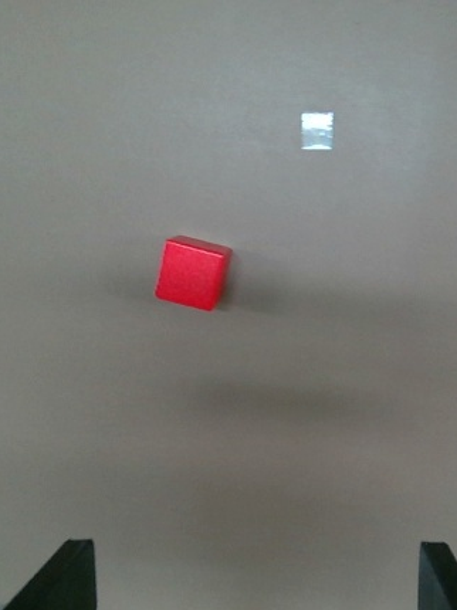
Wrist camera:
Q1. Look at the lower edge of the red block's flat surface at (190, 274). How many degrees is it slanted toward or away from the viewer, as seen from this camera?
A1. 12° away

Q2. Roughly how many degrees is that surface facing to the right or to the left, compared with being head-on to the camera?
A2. 13° left

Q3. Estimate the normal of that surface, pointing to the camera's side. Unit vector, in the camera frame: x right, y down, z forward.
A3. x=-0.15, y=0.25, z=-0.96

